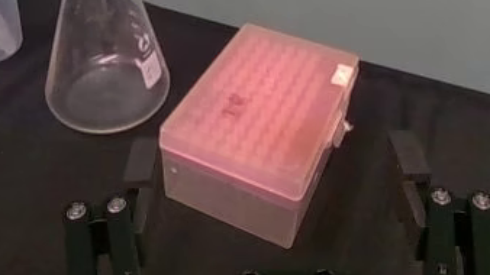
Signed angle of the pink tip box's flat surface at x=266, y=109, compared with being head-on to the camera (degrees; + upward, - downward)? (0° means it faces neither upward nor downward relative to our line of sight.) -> 45
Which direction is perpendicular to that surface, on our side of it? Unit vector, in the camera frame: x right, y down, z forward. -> (0.06, -0.68, -0.73)
